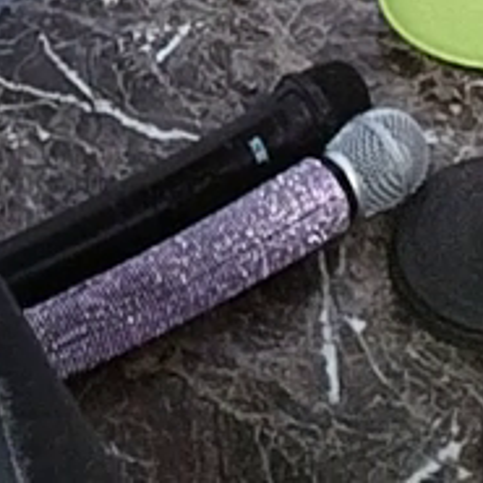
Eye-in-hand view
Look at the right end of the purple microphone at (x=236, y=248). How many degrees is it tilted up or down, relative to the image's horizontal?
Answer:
up by 29 degrees
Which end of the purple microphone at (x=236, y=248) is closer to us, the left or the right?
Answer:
the left end
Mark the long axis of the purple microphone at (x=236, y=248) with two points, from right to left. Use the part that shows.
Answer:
(x=423, y=132) and (x=41, y=347)
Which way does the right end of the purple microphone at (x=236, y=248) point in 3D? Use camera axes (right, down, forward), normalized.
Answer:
x=0.85, y=-0.46, z=0.25
